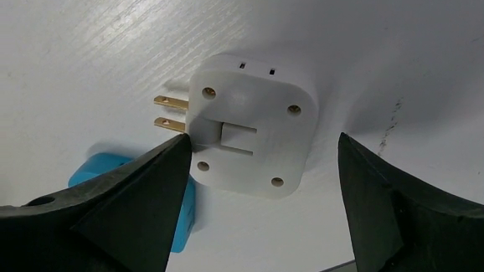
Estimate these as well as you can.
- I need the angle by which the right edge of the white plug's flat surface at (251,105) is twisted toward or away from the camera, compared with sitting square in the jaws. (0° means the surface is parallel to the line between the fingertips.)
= Toward by 6°.
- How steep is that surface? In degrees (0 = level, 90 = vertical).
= 2°.
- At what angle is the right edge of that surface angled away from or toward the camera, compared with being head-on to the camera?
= Toward by 12°.
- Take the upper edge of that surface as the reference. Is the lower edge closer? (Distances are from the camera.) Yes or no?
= No.
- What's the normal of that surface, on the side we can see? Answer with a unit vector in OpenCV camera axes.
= x=-0.20, y=0.53, z=-0.82
